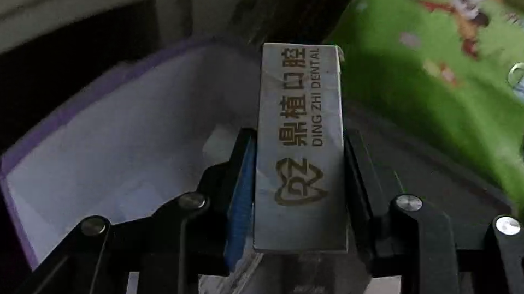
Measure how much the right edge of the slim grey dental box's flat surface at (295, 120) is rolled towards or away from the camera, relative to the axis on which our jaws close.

Towards by 1 degree.

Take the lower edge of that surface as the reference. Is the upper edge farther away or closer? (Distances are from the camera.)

Farther away.

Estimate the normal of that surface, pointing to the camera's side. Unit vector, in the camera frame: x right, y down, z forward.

[-0.10, -0.31, -0.95]

